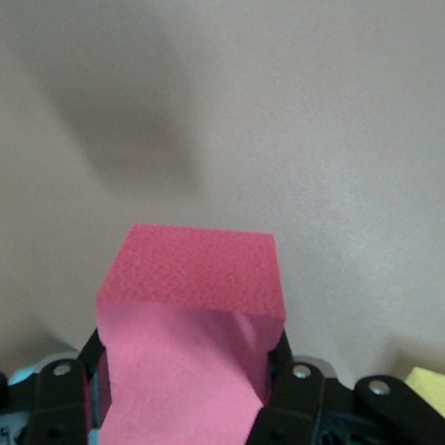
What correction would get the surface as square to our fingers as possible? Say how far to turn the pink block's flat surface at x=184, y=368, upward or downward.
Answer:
Turn it upward by 13°.
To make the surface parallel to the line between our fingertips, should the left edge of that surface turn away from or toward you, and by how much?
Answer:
Turn it toward me by 2°.
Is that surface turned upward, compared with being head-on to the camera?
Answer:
No.
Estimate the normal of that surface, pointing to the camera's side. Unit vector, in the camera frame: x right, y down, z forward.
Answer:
x=-0.03, y=0.39, z=-0.92
